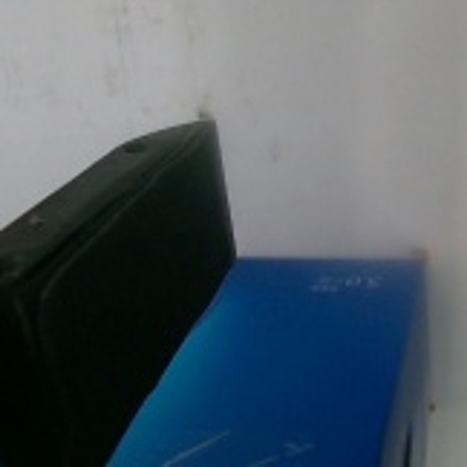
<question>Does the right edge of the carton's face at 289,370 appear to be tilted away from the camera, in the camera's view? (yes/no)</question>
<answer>No.</answer>
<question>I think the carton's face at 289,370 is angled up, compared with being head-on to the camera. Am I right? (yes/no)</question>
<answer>Yes.</answer>
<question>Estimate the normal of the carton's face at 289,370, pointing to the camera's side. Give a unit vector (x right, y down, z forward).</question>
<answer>[-0.12, -0.92, -0.38]</answer>
